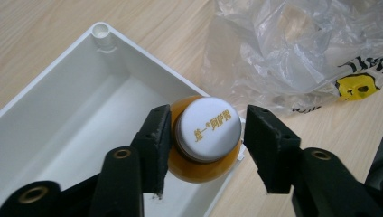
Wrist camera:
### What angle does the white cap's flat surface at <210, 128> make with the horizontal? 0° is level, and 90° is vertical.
7°

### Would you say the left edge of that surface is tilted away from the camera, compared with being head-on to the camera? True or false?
False

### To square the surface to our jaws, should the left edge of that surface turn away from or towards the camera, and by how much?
Turn it away from the camera by 12°

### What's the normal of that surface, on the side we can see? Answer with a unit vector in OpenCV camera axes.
x=0.21, y=-0.21, z=-0.96

